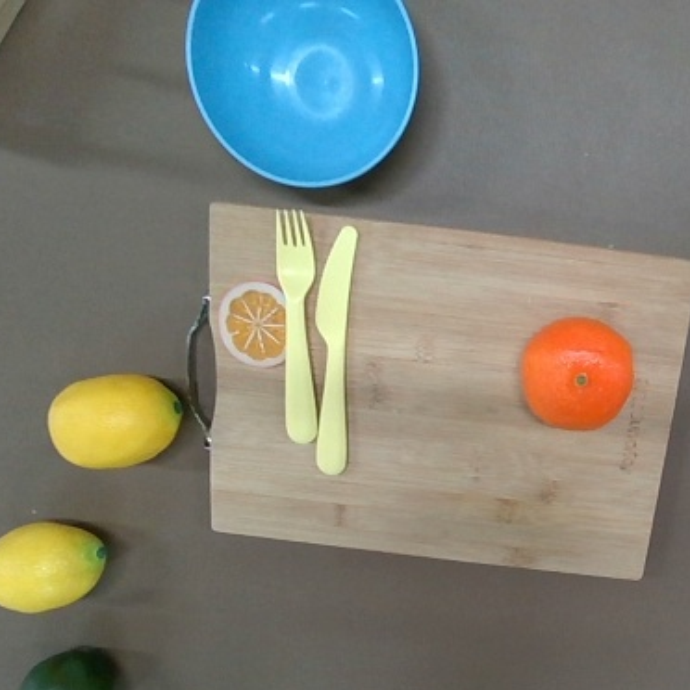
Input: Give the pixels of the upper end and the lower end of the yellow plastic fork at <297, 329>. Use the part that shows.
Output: <293, 210> and <300, 442>
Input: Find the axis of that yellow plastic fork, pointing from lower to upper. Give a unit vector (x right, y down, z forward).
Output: (0.00, -0.99, -0.15)
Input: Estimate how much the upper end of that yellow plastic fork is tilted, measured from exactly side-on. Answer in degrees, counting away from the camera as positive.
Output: -8
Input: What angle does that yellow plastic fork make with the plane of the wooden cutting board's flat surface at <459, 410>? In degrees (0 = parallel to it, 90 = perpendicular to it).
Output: 0 deg
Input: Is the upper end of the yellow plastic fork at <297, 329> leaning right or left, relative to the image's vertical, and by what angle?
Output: 2 deg left
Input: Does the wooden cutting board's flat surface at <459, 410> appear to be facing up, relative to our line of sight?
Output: nope
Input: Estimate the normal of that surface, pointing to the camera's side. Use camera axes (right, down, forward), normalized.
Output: (-0.23, 0.14, -0.96)
